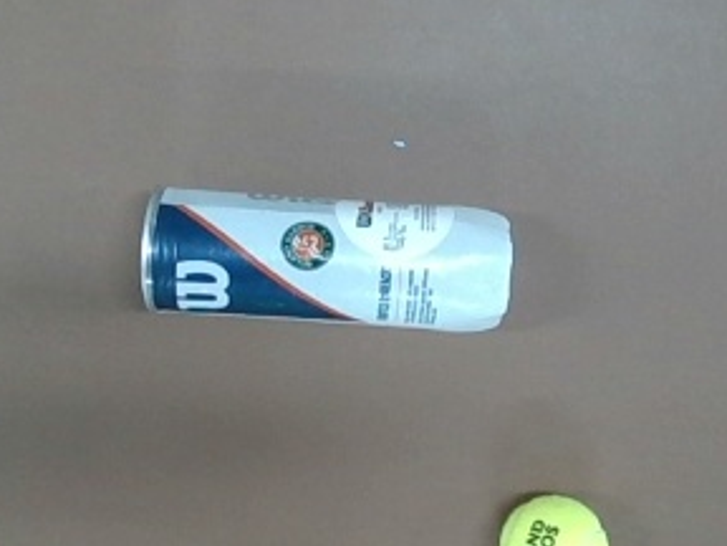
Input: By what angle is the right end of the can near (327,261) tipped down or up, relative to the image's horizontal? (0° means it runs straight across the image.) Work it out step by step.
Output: Ends: right (510,274); left (141,248)
Result: 4° down.
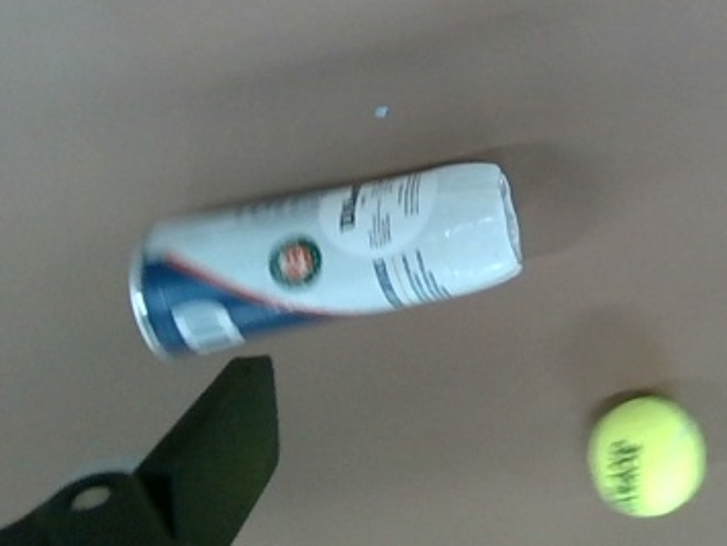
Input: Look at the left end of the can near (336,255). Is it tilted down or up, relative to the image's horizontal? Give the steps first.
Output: Ends: left (130,295); right (516,220)
Result: Down.
